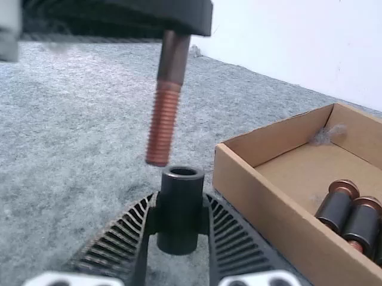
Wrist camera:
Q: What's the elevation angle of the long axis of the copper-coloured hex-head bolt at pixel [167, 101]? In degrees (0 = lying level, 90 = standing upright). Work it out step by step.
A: Ends: upper [177, 32]; lower [157, 165]
Axis, lower to upper (right, down, forward): (0.17, -0.96, -0.23)
Up: (0.07, -0.83, -0.56)
Result: 69°.
